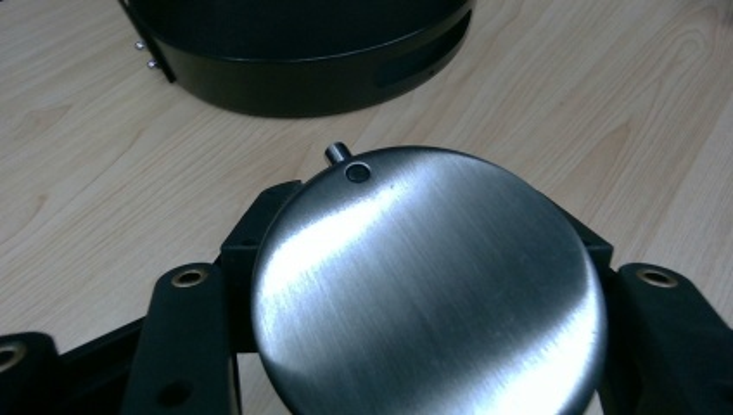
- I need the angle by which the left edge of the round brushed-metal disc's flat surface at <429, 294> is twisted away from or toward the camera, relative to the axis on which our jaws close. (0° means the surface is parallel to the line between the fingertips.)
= away by 2 degrees
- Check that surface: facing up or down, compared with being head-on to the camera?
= up
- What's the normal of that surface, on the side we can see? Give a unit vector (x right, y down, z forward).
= x=-0.04, y=-0.53, z=-0.85
